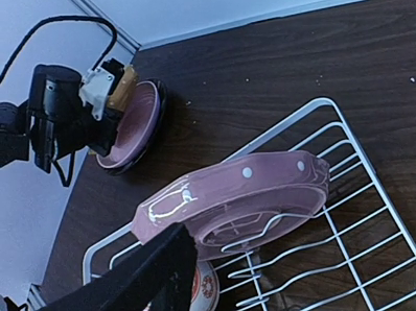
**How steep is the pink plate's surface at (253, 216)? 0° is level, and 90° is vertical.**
81 degrees.

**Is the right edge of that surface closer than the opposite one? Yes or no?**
No.

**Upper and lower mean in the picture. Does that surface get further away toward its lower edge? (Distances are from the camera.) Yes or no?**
Yes.

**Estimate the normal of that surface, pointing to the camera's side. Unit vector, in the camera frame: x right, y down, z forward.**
x=0.21, y=0.83, z=-0.52

